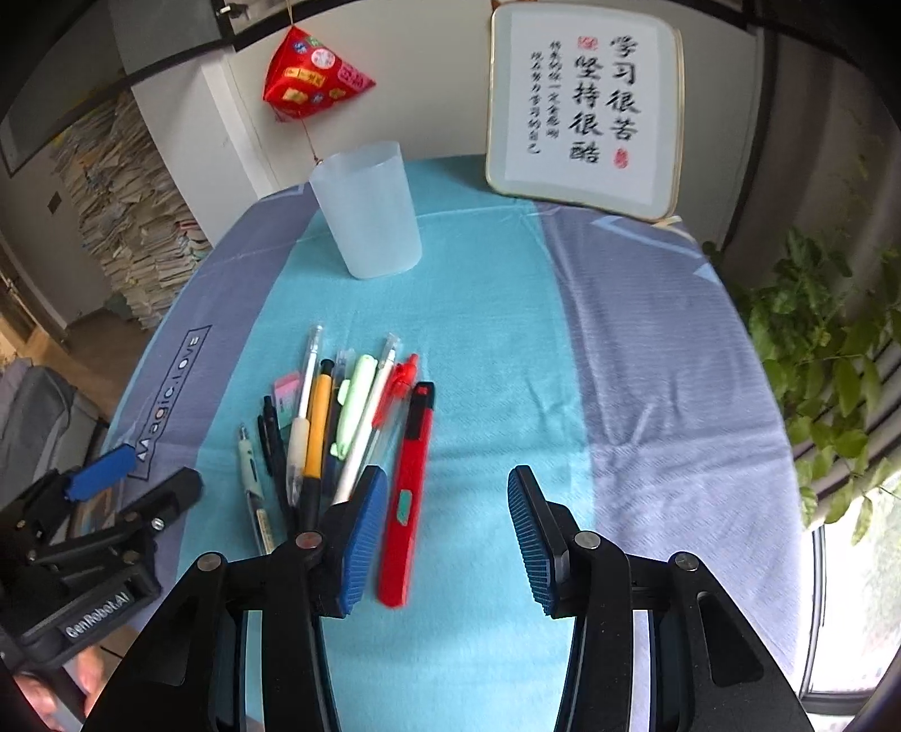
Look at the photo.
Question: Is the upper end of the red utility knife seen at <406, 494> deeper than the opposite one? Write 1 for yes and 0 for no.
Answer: 1

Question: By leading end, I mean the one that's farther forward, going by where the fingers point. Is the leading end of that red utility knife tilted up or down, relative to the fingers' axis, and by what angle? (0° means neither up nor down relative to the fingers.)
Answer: Up by 46°.

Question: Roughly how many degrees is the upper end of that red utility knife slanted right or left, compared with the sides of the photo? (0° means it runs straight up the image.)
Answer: Right by 8°.

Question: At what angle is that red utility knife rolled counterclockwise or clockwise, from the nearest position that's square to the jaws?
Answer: Clockwise by 8°.

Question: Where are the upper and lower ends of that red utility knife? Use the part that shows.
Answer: <424, 381> and <391, 607>

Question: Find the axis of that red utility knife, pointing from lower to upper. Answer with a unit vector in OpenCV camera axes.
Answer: [0.10, -0.84, 0.54]

